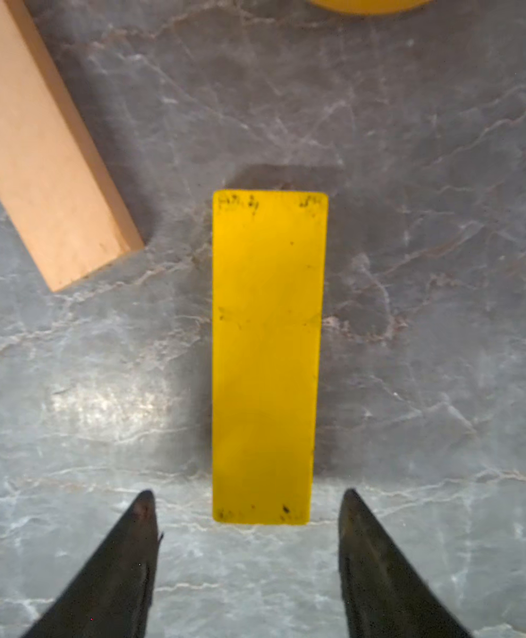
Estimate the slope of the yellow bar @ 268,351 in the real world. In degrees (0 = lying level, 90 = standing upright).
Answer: 2°
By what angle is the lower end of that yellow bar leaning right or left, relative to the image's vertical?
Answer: left by 3°
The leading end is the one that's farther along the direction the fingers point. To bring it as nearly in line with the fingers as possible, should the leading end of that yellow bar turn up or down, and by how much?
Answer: turn it down by 73°
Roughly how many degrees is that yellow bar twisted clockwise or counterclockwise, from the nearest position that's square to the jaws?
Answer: clockwise by 2°
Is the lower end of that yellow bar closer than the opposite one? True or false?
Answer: false
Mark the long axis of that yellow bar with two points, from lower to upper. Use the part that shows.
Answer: 259,525 and 275,191
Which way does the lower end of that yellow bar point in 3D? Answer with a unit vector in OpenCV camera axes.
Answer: x=-0.05, y=0.98, z=0.18
